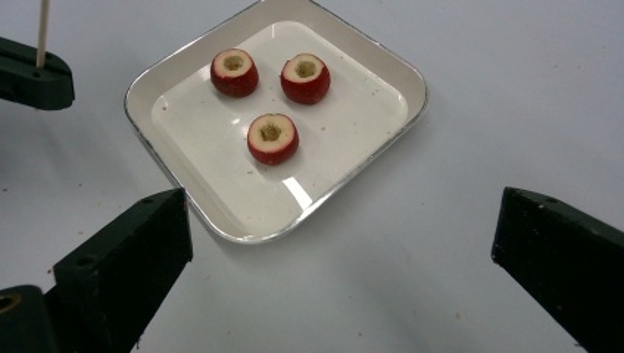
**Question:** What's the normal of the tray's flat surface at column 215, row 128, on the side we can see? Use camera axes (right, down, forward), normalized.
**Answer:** (-0.08, -0.45, -0.89)

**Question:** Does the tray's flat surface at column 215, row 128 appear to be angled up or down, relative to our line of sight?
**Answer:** Up

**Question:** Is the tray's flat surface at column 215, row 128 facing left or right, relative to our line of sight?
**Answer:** Left

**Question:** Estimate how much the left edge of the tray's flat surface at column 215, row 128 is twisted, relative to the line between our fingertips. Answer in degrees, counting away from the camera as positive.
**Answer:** 5

